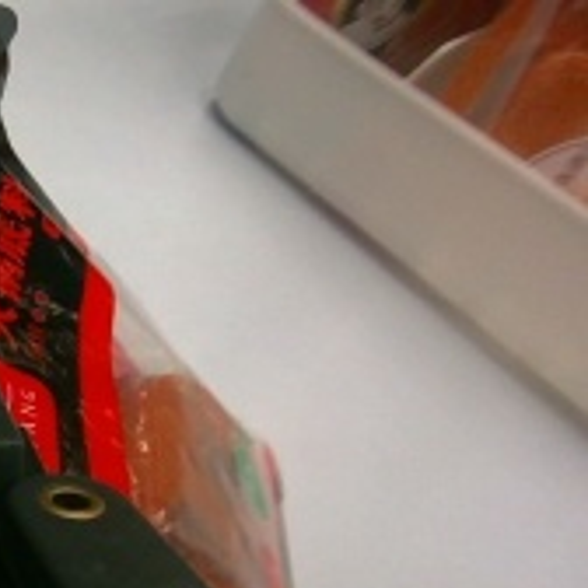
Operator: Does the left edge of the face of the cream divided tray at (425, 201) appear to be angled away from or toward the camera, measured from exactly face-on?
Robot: Away from the camera.
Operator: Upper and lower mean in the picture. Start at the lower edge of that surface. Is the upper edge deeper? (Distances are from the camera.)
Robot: Nope.
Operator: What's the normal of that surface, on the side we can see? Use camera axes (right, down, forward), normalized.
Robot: (-0.50, 0.40, -0.77)
